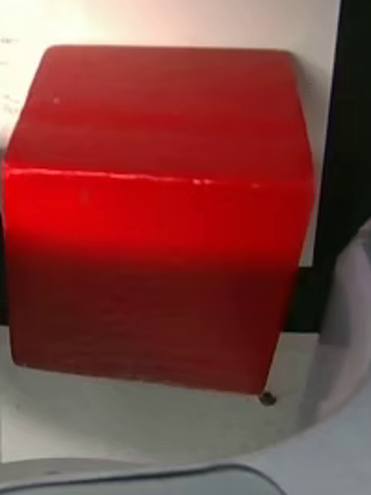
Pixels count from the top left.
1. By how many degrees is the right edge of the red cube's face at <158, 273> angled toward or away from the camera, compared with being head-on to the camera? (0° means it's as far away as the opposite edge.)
toward by 6°
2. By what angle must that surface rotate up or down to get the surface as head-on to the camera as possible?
turn it up by 38°
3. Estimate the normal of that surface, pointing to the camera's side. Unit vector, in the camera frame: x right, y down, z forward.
x=-0.05, y=0.59, z=-0.81
